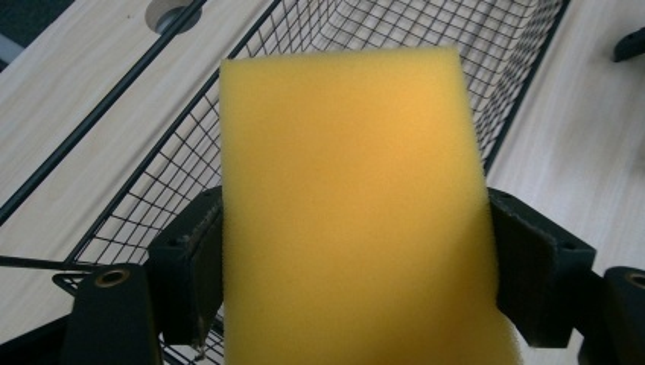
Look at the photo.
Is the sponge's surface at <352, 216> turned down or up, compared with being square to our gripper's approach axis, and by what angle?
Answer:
28° up
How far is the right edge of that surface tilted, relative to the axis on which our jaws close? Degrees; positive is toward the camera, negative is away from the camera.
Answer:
-1
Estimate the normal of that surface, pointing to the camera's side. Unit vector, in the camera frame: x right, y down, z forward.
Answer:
x=0.02, y=-0.18, z=-0.98
